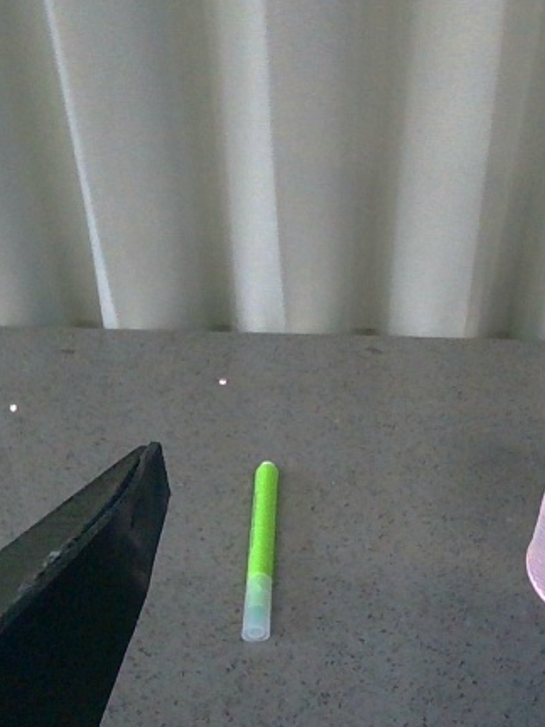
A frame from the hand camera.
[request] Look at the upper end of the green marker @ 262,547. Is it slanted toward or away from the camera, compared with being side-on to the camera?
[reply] Away.
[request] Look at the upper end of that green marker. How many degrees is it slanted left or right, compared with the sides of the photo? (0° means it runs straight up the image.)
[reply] 4° right.
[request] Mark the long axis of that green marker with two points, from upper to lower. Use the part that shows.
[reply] 268,461 and 255,640
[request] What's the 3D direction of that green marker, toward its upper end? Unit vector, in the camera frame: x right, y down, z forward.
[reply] [0.05, -0.57, 0.82]
